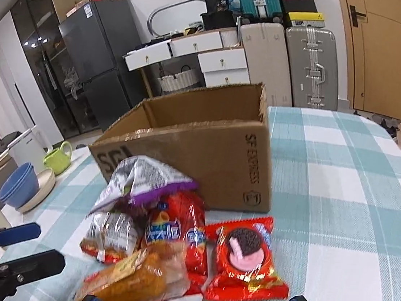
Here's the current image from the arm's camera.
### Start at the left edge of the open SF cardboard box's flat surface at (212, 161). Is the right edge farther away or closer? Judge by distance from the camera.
closer

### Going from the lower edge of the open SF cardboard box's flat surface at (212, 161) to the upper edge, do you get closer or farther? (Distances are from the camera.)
closer

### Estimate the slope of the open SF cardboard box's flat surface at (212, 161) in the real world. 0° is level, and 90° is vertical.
89 degrees

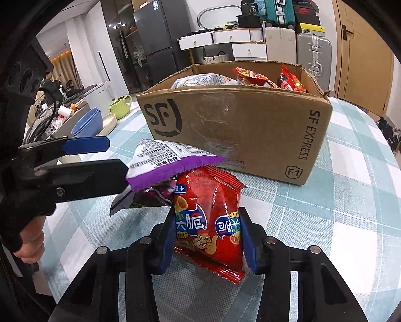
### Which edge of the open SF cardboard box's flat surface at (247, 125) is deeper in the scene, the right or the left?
left

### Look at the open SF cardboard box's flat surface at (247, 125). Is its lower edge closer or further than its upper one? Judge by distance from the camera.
further

